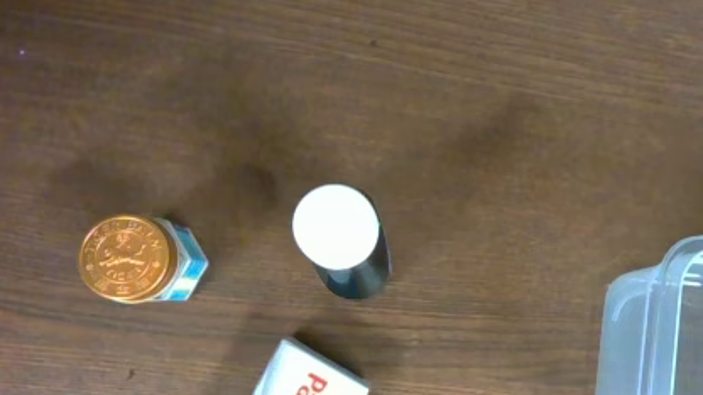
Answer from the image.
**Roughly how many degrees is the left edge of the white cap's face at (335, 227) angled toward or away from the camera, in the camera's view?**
5 deg away from the camera

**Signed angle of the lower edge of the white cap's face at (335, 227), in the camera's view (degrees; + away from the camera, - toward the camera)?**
-4

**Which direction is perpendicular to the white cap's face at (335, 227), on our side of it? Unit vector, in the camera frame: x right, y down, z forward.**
(-0.06, -0.12, -0.99)

